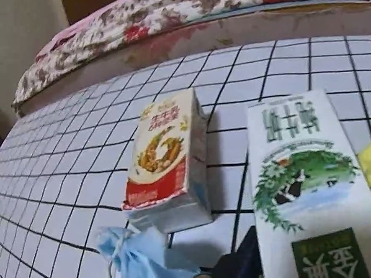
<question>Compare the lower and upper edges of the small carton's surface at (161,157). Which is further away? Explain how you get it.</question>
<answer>Normal (right, down, forward): x=-0.49, y=-0.66, z=-0.56
Result: Upper</answer>
